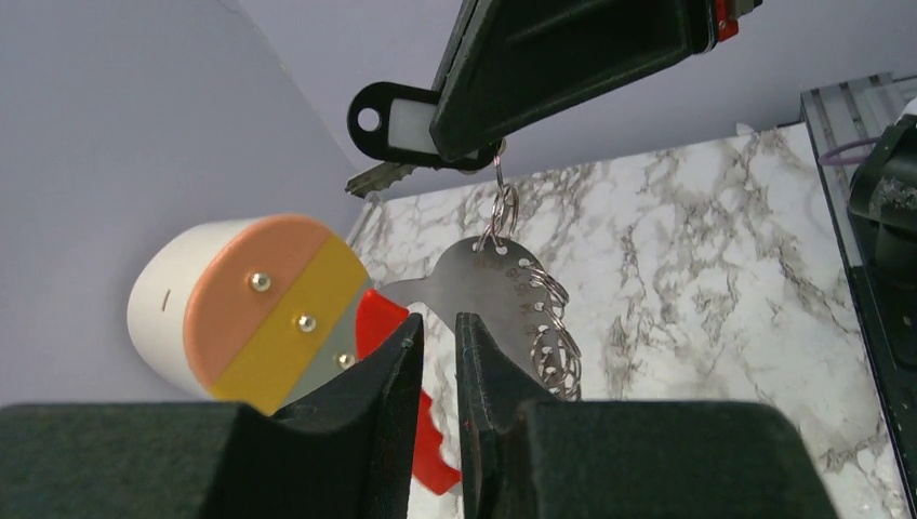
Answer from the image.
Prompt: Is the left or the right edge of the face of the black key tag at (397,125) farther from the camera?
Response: the right edge

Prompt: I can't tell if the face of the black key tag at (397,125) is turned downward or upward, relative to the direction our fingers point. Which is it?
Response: upward

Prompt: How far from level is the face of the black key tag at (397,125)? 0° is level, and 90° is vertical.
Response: 75°

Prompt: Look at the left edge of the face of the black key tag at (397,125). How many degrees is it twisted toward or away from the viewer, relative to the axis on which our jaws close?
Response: 25° toward the viewer

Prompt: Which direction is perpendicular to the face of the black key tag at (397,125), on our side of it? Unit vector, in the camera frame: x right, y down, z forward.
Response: x=0.42, y=0.16, z=-0.89

